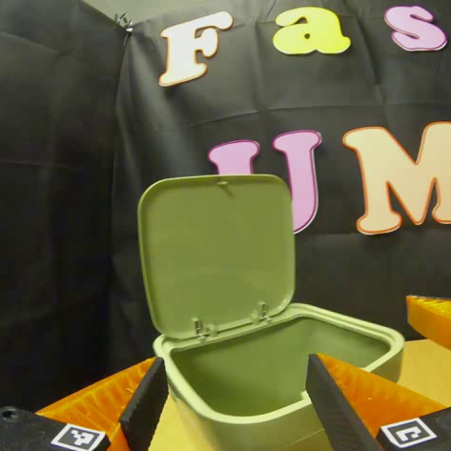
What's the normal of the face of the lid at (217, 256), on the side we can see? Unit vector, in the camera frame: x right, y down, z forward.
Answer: x=0.44, y=0.08, z=-0.89
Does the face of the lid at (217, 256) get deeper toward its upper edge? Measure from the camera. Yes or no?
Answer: No
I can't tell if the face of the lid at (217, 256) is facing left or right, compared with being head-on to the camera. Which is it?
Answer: Right
